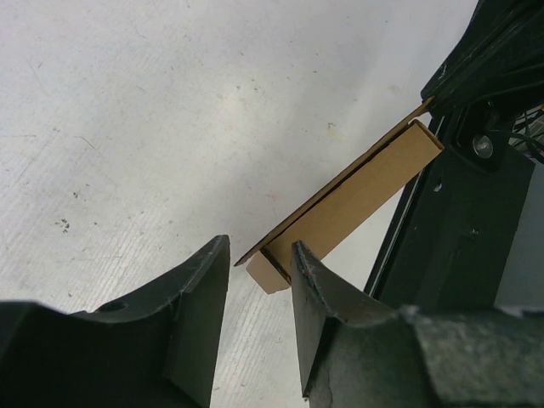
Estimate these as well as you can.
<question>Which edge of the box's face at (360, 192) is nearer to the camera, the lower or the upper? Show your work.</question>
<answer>Normal (right, down, forward): x=0.29, y=-0.18, z=-0.94
Result: Lower.</answer>
